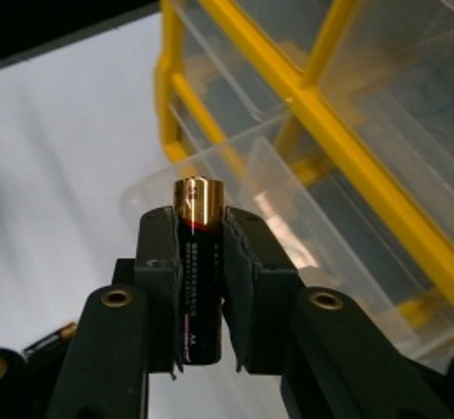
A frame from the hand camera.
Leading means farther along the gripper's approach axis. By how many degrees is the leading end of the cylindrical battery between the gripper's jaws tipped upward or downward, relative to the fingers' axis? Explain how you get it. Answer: Ends: upper x=199, y=177; lower x=201, y=364
Axis, lower to upper (right, down, forward): x=-0.02, y=-0.98, z=0.18
Fingers: x=-0.17, y=-0.31, z=0.94
Result: Up by 62°
